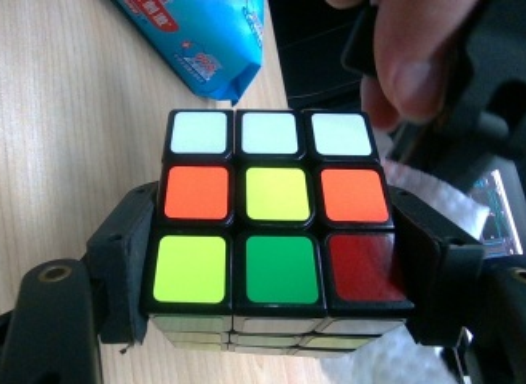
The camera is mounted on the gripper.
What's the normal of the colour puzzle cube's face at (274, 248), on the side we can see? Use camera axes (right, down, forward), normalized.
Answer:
x=0.05, y=-0.50, z=-0.87
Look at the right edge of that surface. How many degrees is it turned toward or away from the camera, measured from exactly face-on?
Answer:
5° away from the camera.
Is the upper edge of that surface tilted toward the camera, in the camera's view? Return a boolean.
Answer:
False
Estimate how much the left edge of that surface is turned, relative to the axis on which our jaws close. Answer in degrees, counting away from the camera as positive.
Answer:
2
